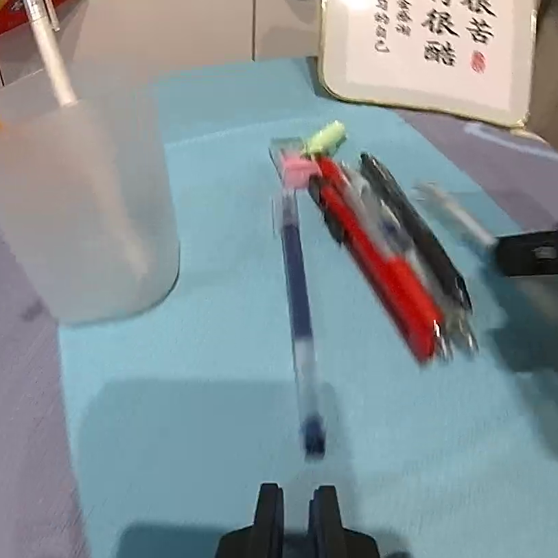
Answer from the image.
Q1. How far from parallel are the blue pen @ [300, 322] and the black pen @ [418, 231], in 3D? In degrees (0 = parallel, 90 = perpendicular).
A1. 8°

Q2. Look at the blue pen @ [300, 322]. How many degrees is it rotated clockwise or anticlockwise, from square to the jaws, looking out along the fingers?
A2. anticlockwise by 7°

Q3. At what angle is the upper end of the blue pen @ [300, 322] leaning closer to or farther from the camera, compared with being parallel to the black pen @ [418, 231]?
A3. closer to the camera by 1°

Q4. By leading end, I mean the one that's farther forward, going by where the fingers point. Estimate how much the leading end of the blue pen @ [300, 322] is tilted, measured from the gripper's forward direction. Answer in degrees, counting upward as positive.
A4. 46

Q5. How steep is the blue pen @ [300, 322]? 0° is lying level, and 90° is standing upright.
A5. 0°

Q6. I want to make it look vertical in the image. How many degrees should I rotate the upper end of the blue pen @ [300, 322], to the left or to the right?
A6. turn it to the right by 6°

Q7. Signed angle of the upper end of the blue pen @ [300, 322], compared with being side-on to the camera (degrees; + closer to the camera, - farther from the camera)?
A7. -43

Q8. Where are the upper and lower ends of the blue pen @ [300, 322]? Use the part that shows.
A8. [285, 188] and [315, 458]

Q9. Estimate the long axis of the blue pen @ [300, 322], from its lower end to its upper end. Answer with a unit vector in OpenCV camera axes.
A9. [-0.06, -0.71, 0.70]

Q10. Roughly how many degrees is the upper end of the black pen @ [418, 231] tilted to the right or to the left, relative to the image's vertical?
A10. to the left by 34°

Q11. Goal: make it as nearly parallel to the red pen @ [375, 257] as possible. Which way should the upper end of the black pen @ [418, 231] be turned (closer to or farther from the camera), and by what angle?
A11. turn it closer to the camera by 7°

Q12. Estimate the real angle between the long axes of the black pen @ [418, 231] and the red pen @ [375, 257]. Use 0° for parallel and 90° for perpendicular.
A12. 9°

